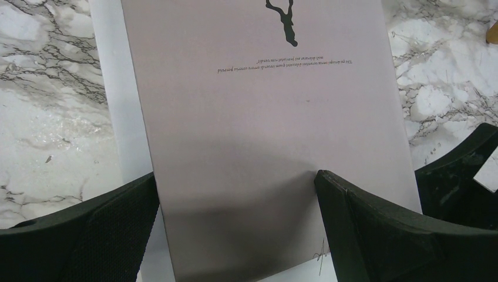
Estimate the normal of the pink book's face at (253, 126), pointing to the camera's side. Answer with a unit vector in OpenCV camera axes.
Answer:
x=0.28, y=-0.08, z=-0.96
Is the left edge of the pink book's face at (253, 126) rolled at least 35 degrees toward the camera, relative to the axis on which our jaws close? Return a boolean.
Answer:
false
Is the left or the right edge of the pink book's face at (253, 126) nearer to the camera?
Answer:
the left edge
